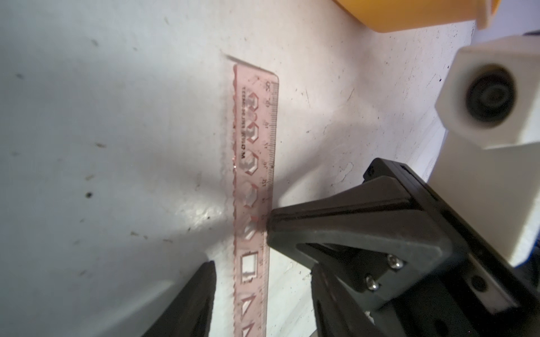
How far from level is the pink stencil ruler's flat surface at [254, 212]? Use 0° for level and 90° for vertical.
1°

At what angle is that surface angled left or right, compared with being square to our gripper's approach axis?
40° right

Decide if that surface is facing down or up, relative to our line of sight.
down

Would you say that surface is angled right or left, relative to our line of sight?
right

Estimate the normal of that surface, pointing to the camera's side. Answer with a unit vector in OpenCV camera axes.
[0.65, 0.23, -0.72]

